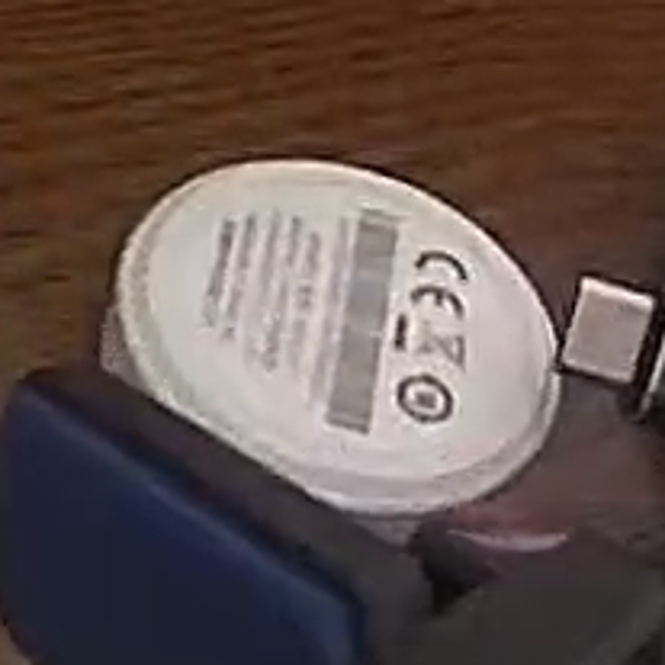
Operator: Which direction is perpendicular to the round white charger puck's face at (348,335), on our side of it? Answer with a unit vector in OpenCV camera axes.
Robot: [0.30, -0.67, -0.68]
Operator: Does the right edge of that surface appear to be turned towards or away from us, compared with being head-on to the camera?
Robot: Away.
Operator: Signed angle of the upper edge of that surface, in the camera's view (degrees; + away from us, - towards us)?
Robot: 45
